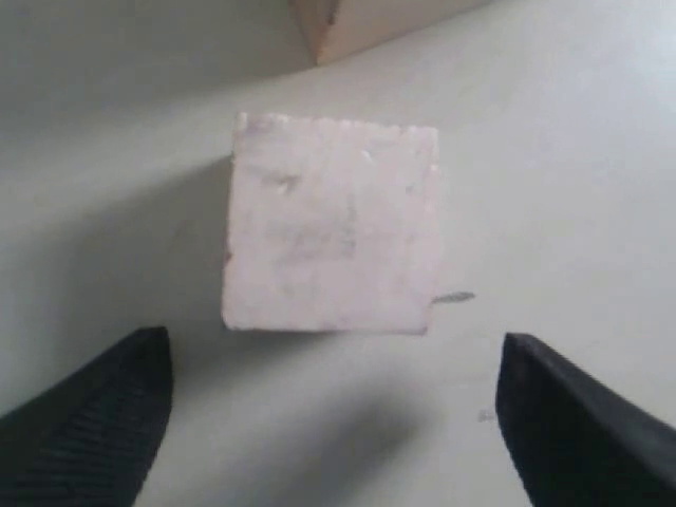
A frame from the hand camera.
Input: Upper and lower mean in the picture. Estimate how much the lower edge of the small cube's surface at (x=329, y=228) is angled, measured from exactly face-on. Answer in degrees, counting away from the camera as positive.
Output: -3
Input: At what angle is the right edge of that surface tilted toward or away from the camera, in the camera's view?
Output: Away from the camera by 4°
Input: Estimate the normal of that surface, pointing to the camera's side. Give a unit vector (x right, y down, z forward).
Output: (0.09, -0.01, -1.00)
